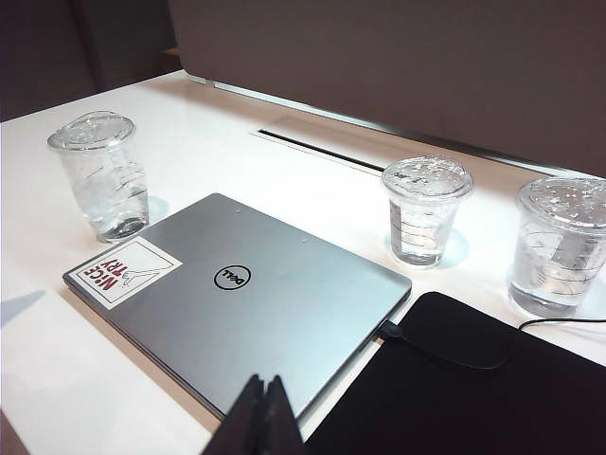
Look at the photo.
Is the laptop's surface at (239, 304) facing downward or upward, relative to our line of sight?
up
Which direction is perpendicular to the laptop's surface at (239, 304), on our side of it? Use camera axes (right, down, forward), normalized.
[-0.05, -0.81, -0.58]
